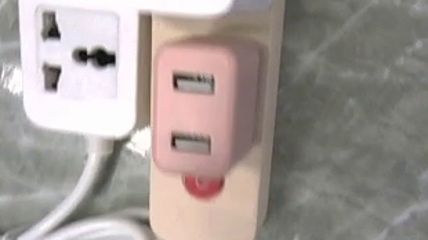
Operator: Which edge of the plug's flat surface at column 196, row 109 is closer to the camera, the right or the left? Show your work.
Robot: Normal (right, down, forward): x=-0.24, y=0.18, z=-0.95
Result: The right edge.
